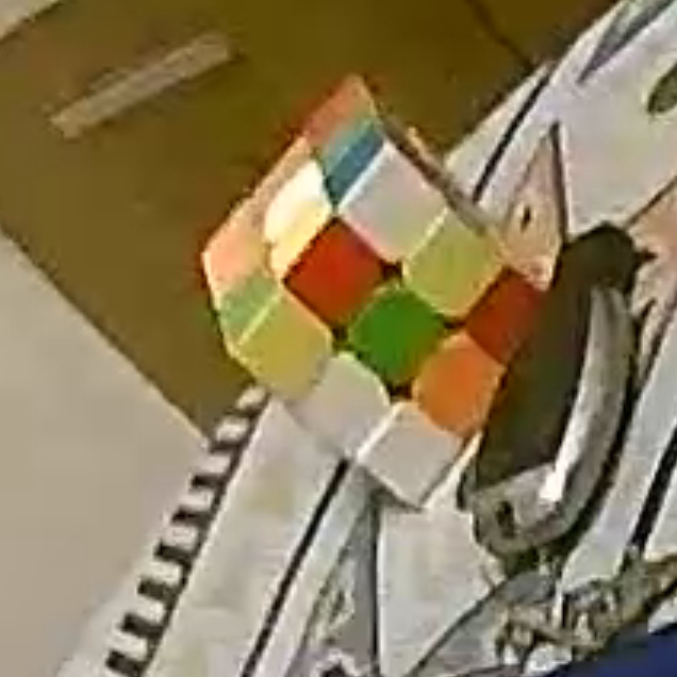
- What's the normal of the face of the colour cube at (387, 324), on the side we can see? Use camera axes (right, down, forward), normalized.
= x=0.14, y=0.34, z=-0.93
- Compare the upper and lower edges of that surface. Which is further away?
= Lower
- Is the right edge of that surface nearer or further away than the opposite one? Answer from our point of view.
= Further away
